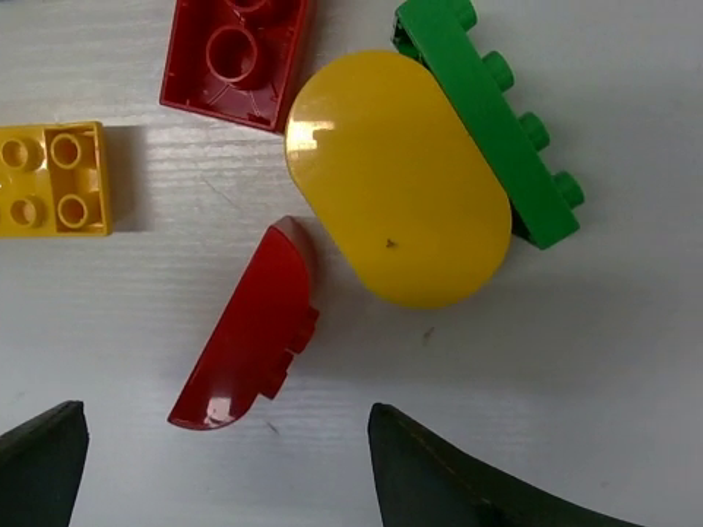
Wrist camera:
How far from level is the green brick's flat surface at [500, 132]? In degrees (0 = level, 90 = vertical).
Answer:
3°
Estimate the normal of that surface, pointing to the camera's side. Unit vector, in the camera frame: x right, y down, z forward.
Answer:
(0.01, 0.13, -0.99)
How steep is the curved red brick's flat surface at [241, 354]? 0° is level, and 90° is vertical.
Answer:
1°
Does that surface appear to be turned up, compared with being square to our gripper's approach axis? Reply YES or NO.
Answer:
YES
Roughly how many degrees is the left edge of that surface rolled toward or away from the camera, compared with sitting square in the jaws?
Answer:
away from the camera by 10°
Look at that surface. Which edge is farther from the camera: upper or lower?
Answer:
the lower edge
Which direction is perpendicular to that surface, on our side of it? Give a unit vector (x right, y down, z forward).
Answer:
(-0.01, 0.17, -0.99)
